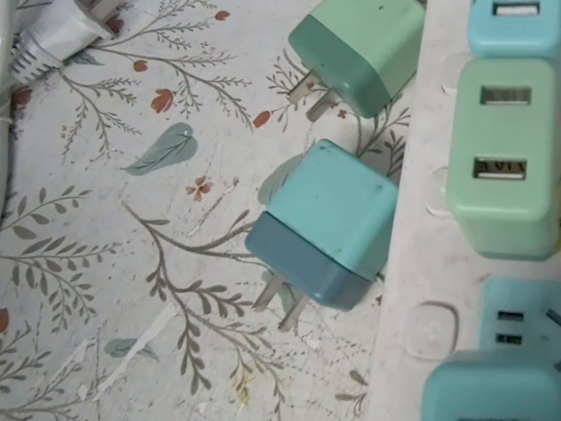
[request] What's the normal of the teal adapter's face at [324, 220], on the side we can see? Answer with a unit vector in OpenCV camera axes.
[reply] [-0.47, -0.32, -0.82]
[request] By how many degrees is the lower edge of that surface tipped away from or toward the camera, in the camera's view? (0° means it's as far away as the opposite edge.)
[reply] 20° toward the camera
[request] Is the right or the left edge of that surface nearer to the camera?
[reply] The right edge
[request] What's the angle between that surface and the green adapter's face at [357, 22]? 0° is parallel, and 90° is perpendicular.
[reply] 2°
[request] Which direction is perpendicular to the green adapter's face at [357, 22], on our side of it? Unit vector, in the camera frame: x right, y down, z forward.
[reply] [-0.47, -0.29, -0.83]
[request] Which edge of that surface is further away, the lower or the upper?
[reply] The upper edge
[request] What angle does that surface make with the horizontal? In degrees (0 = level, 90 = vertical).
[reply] 2°
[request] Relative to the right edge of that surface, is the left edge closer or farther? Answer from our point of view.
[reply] Farther
